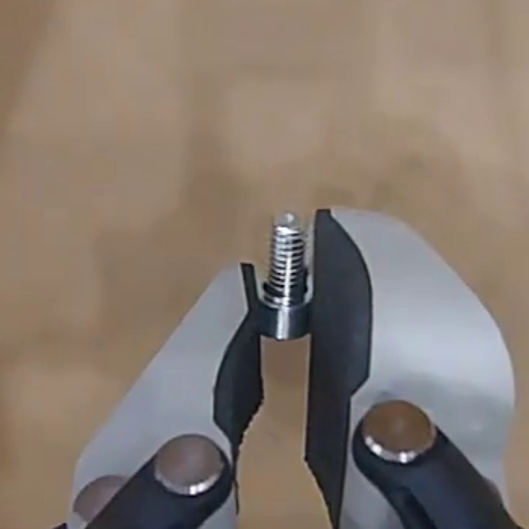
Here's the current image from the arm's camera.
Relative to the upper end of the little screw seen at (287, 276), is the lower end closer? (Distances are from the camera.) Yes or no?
Yes.
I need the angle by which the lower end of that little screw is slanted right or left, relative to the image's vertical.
Left by 4 degrees.
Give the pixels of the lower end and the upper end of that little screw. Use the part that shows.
(282, 341) and (291, 212)
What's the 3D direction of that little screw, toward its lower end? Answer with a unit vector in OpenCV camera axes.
(-0.07, 0.85, -0.52)
